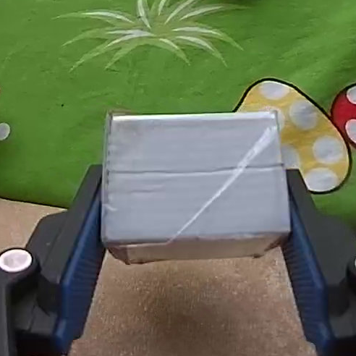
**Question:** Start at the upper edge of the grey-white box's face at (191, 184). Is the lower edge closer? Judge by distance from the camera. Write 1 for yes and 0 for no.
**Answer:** 1

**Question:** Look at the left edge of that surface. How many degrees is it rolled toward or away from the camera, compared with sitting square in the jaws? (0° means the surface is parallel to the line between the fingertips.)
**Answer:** away by 1°

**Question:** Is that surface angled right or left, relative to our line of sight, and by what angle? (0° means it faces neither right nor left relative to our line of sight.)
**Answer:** left by 2°

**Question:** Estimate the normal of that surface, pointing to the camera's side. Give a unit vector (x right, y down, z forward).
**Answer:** (-0.05, -0.27, -0.96)

